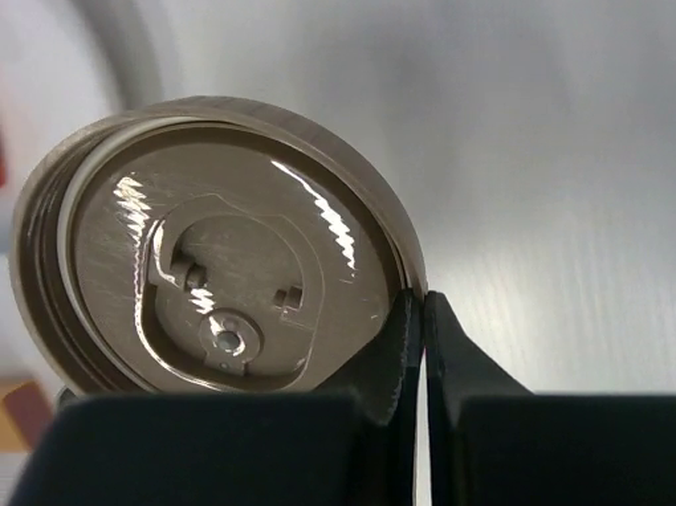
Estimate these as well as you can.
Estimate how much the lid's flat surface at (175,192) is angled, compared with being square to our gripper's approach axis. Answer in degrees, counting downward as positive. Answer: -27
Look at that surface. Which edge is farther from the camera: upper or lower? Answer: lower
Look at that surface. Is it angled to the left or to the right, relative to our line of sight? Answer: left
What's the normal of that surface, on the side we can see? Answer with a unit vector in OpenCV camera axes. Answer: [-0.25, 0.42, -0.87]
